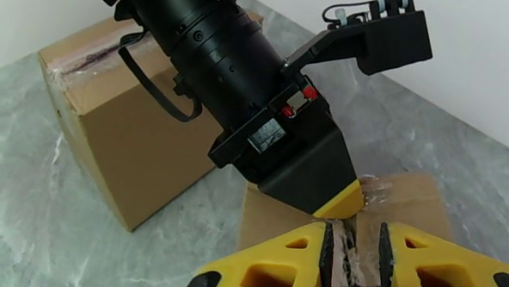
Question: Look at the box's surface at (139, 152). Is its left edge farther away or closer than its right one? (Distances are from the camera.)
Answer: closer

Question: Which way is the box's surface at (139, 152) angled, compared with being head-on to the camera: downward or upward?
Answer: down

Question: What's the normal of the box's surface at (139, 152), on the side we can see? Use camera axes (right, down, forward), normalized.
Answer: [0.76, 0.45, -0.47]

